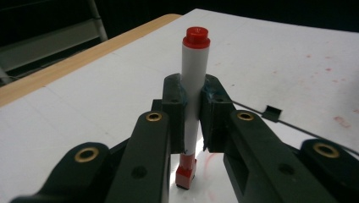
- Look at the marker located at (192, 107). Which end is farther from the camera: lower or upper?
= lower
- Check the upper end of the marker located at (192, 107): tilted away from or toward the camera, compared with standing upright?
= away
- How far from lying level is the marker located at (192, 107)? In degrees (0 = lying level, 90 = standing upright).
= 76 deg
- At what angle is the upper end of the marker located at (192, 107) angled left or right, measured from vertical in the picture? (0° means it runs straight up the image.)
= right by 4 deg
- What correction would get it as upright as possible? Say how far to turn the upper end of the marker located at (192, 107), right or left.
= turn it left by 5 deg
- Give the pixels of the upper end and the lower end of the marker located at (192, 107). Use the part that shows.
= (197, 27) and (186, 188)
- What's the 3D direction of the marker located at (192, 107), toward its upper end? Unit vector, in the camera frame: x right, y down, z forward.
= x=0.02, y=-0.87, z=-0.49
